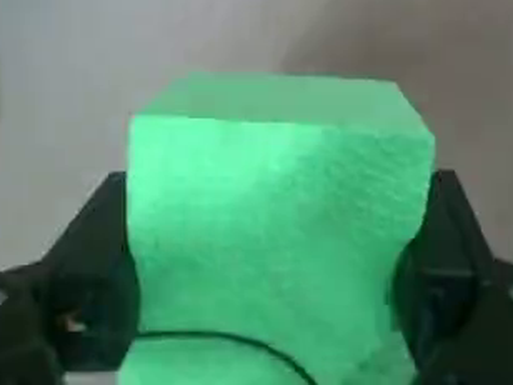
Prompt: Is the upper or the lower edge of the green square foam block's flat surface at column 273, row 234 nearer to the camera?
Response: Upper.

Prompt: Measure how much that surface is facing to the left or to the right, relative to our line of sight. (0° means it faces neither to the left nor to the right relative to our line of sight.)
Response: 4° left.

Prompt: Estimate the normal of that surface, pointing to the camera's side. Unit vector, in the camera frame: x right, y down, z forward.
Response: [-0.09, 0.28, -0.95]

